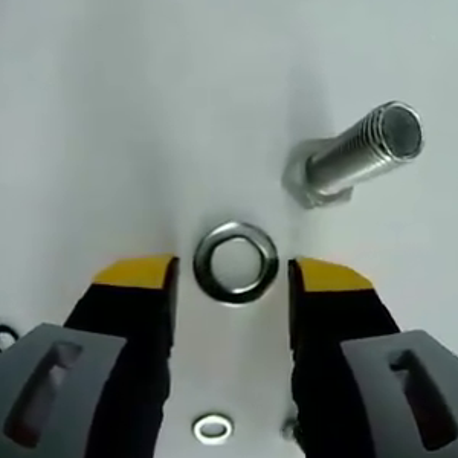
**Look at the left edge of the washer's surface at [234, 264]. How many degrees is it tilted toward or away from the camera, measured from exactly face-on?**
toward by 9°

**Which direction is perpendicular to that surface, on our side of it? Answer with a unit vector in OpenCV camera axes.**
(0.13, -0.01, -0.99)

